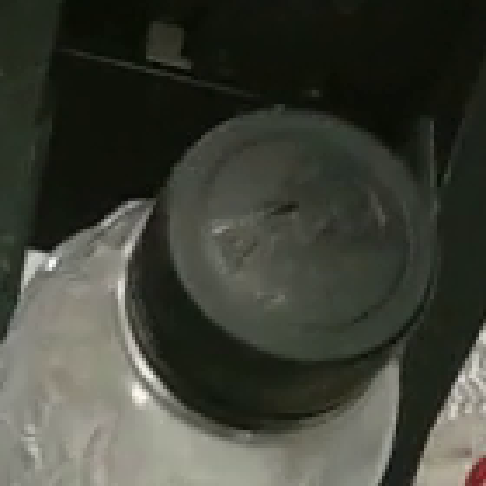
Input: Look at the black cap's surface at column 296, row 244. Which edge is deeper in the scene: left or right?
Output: the right edge
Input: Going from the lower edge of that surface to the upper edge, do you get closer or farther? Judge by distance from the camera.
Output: farther
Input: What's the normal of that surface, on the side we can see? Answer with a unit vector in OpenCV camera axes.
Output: (0.13, -0.41, -0.90)
